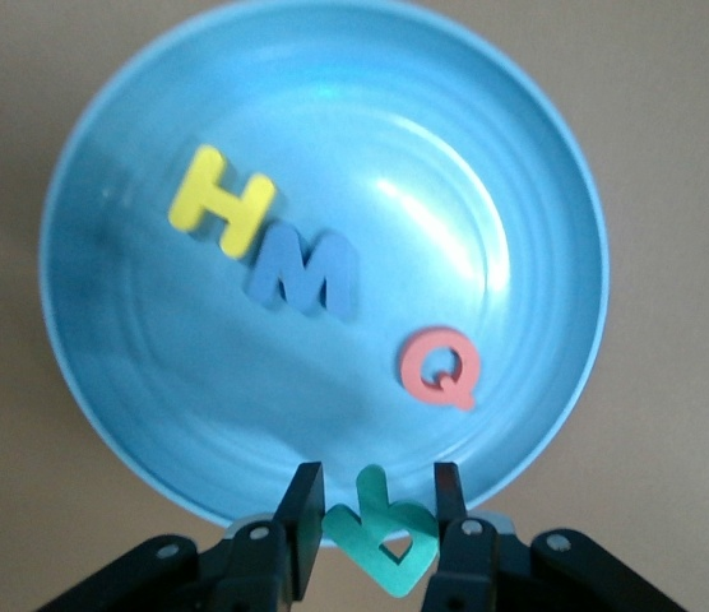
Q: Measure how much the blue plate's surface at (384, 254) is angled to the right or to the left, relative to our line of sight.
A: to the right by 5°
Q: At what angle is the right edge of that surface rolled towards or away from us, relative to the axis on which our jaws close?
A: away from us by 7°
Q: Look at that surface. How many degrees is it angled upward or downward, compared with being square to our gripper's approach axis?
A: downward by 6°
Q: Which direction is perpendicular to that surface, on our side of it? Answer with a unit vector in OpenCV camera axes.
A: x=0.02, y=0.22, z=-0.98
